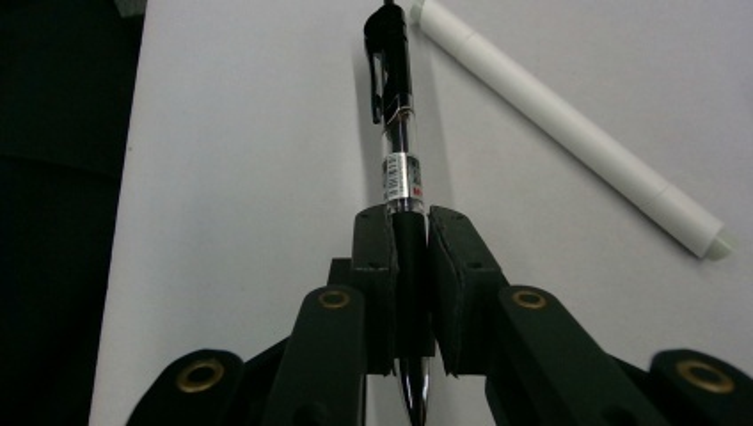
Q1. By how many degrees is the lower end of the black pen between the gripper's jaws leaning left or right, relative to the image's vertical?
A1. right by 5°

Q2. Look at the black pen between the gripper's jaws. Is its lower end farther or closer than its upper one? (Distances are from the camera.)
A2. closer

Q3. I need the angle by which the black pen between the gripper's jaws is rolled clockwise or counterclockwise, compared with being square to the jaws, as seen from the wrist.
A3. counterclockwise by 5°

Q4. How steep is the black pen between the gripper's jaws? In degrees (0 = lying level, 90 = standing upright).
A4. 0°

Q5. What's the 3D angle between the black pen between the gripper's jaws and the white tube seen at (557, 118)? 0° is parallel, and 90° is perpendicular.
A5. 39°

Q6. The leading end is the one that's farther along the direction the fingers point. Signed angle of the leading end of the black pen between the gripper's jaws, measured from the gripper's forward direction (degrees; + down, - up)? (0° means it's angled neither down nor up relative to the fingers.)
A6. -51

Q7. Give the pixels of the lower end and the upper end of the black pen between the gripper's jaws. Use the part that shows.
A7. (422, 425) and (384, 1)

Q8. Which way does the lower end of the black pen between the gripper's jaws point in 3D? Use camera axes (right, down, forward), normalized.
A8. x=0.06, y=0.93, z=-0.35

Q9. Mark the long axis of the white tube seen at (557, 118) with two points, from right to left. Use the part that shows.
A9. (727, 253) and (414, 4)

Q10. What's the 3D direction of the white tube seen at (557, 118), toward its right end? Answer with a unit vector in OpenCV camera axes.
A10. x=0.68, y=0.69, z=-0.25

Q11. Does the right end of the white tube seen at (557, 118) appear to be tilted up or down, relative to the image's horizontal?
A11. down

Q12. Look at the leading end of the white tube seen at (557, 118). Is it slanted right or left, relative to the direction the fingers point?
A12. left

